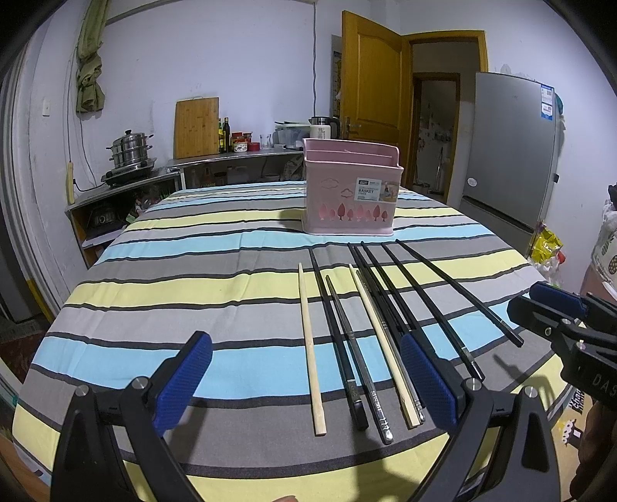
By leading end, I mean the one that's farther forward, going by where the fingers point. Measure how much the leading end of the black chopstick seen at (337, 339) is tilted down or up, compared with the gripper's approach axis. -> 18° up.
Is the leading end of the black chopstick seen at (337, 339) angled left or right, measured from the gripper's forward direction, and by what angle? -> 7° left.
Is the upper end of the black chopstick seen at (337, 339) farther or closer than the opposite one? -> Farther.
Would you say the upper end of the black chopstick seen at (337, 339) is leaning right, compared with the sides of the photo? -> No.
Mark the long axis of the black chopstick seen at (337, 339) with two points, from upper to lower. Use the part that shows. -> (309, 247) and (363, 430)
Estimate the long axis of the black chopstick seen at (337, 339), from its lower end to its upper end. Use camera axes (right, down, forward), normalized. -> [-0.14, -0.50, 0.86]
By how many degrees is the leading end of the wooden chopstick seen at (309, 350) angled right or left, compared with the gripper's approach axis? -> 4° left.
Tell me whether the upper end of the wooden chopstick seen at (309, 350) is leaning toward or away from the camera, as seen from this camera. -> Away.
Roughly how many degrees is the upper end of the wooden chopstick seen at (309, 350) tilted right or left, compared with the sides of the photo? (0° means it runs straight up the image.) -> 7° left.
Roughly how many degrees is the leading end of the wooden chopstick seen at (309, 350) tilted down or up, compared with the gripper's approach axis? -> 17° up.
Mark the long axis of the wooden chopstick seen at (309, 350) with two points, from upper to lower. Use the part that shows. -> (299, 263) and (320, 435)
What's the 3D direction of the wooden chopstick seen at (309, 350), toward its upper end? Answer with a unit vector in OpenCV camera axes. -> [-0.09, -0.49, 0.87]
